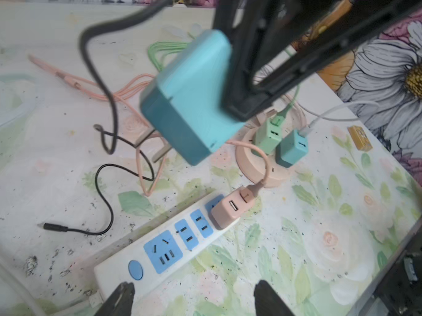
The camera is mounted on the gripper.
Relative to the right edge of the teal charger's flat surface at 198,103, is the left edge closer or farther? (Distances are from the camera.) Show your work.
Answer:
Normal (right, down, forward): [0.22, 0.42, -0.88]
Result: Closer.
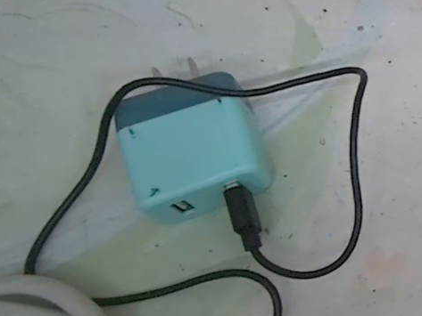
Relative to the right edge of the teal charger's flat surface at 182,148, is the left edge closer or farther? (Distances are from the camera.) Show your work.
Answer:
Normal (right, down, forward): [-0.33, -0.30, -0.90]
Result: Farther.
